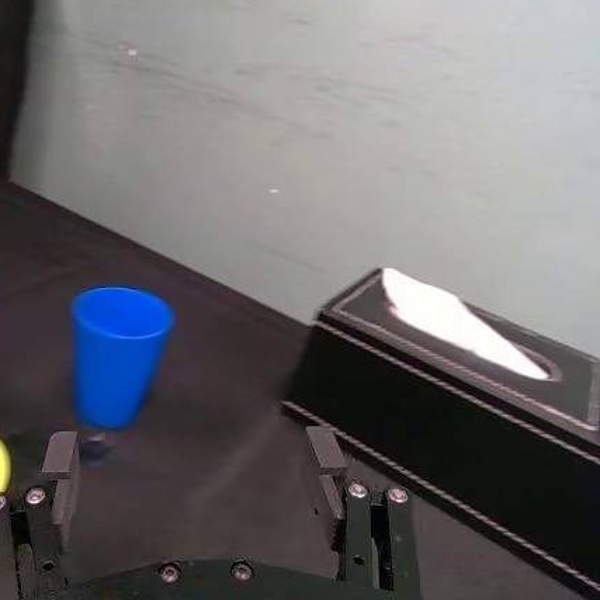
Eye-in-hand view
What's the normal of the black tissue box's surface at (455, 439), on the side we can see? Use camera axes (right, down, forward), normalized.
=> (-0.44, 0.29, -0.85)
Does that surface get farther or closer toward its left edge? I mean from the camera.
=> farther
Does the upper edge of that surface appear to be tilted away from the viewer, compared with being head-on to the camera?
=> no
